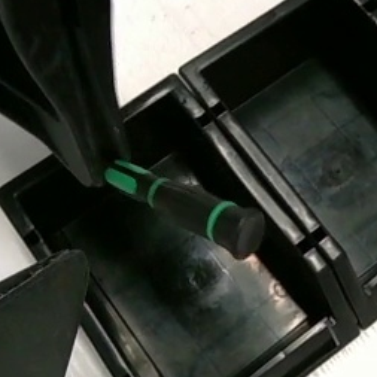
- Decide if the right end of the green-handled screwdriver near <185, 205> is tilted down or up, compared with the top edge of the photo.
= down
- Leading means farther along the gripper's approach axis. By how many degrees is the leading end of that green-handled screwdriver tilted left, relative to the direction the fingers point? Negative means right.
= 51
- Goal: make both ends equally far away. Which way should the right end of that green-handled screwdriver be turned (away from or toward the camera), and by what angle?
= turn it away from the camera by 43°
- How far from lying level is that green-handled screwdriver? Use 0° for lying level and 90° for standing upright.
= 29°
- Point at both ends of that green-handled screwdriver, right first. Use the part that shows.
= <261, 241> and <107, 168>
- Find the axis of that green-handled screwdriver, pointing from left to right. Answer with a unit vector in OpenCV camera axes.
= x=0.68, y=0.30, z=-0.67
